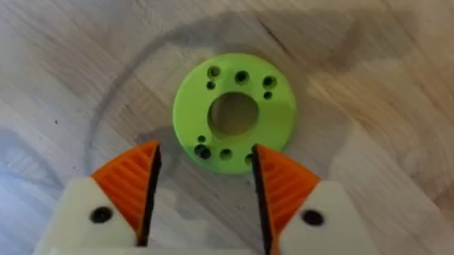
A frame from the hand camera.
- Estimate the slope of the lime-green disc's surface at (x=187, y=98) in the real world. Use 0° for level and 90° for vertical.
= 1°
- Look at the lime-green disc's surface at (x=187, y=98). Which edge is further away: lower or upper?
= lower
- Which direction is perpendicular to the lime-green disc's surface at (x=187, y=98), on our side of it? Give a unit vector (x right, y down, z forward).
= [0.02, 0.28, -0.96]
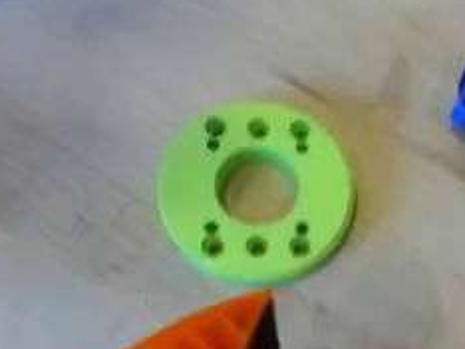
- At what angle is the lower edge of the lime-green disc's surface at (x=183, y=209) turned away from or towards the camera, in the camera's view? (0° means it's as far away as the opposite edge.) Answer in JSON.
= {"direction": "towards", "degrees": 17}
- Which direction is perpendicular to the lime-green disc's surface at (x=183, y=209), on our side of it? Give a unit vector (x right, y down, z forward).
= [-0.09, -0.34, -0.94]
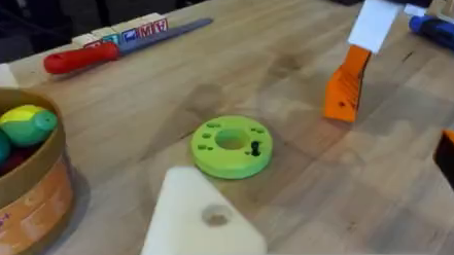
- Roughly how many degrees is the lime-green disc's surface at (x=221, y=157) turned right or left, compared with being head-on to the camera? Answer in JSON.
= {"direction": "left", "degrees": 2}
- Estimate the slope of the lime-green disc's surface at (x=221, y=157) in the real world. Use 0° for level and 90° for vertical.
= 0°
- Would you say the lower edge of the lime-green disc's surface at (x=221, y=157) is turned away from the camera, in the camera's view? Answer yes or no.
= no
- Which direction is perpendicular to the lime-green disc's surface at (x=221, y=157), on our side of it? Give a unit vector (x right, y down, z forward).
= [-0.02, -0.78, -0.63]
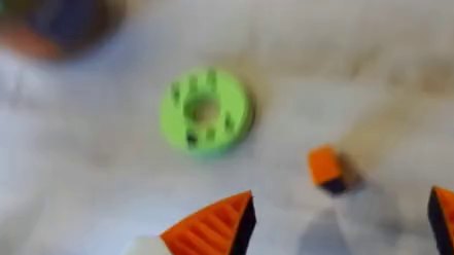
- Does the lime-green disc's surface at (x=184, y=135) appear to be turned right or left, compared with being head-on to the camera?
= left
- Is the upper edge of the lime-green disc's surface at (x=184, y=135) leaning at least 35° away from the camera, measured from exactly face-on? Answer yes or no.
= no
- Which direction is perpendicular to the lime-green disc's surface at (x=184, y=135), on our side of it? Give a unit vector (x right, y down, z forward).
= [-0.38, -0.32, -0.87]
